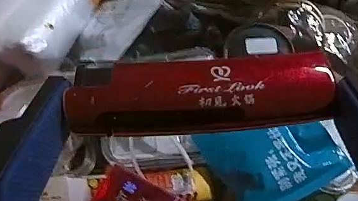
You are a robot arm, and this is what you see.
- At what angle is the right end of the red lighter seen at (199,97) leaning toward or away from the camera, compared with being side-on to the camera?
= Away from the camera by 3 deg.
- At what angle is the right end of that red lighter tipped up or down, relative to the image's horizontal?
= Up by 5 deg.
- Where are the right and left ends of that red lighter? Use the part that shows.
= (335,81) and (63,103)
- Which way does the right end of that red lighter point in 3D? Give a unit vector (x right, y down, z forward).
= x=1.00, y=-0.08, z=0.00
